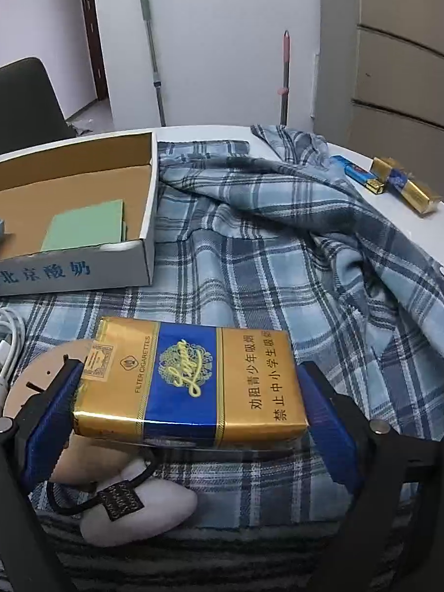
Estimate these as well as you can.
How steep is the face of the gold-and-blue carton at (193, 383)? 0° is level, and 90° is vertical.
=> 12°
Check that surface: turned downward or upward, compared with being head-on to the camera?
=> upward
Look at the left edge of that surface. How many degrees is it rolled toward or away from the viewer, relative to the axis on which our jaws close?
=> 2° toward the viewer
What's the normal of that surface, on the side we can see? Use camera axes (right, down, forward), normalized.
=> (0.11, -0.78, -0.62)
